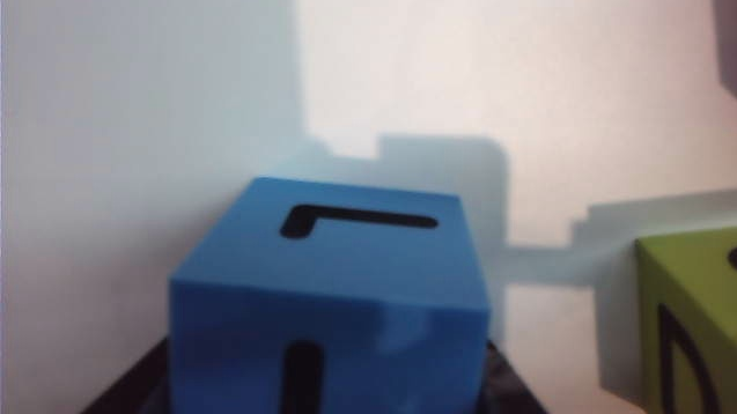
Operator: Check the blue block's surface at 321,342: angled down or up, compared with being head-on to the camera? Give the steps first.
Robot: Normal (right, down, forward): [-0.04, 0.34, -0.94]
Result: Down
